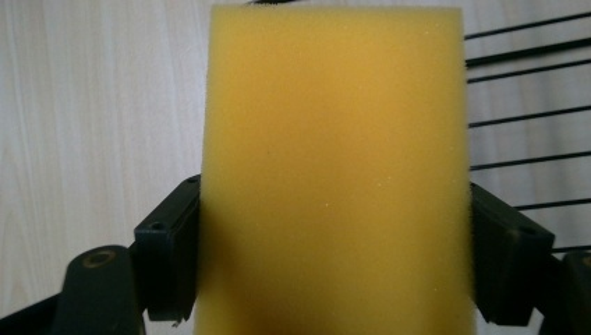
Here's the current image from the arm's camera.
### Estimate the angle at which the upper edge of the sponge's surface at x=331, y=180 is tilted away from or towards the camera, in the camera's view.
0 degrees

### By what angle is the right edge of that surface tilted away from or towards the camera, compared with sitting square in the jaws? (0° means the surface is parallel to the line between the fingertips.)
Towards by 2 degrees

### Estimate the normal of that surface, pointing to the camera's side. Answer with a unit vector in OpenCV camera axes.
(-0.03, -0.04, -1.00)

